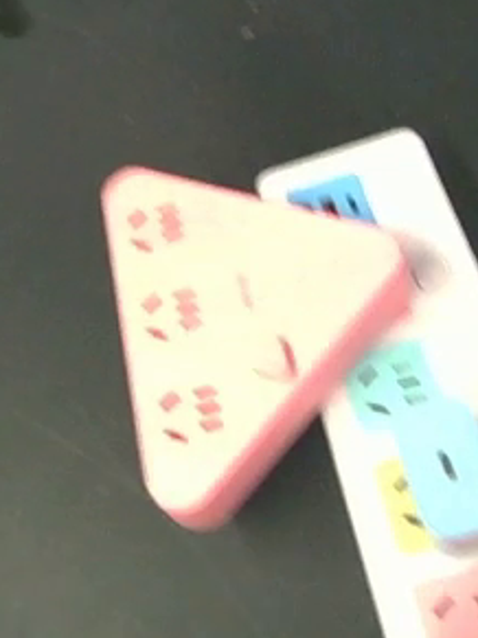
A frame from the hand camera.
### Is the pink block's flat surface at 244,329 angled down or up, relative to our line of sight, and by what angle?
Up by 23°

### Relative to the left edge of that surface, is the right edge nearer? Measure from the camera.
Yep

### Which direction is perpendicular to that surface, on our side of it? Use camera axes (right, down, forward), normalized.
x=-0.23, y=-0.39, z=-0.89

